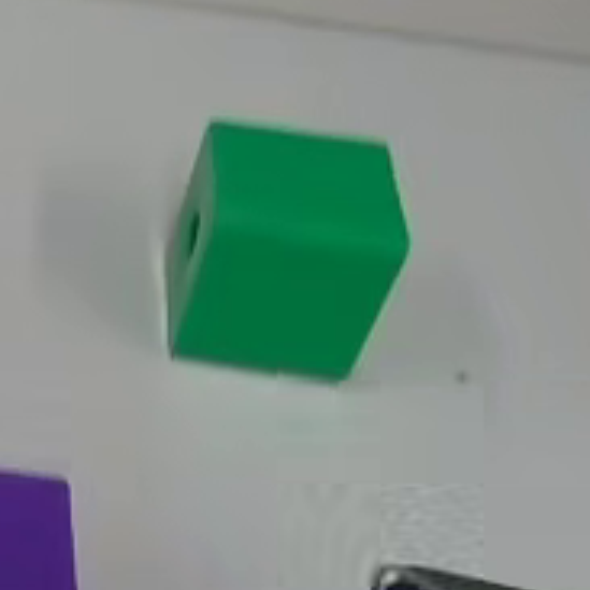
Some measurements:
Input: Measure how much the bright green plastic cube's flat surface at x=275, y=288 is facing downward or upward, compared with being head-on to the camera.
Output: Downward by 39°.
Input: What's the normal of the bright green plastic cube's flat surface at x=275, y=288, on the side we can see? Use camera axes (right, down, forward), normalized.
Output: (0.08, 0.64, -0.77)
